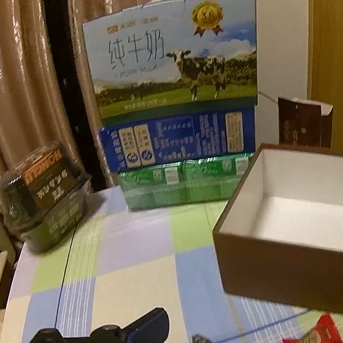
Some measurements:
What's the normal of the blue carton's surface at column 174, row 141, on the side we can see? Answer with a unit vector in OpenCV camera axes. (-0.10, 0.50, -0.86)
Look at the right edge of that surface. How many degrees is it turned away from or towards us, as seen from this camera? towards us by 6°
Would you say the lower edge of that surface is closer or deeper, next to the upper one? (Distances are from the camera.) deeper
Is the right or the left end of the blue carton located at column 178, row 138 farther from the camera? the left end
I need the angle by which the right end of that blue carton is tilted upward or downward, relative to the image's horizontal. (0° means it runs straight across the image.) upward by 8°
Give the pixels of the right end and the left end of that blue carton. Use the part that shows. column 255, row 131 and column 102, row 152
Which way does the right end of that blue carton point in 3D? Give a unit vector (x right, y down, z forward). (0.98, -0.12, -0.18)
